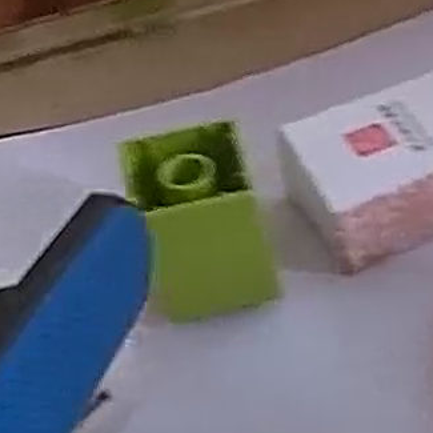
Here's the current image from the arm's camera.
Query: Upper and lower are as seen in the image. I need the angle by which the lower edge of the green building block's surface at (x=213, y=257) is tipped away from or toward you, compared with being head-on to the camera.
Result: 45 degrees away from me
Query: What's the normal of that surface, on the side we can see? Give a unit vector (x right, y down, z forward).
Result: (0.10, 0.67, -0.73)
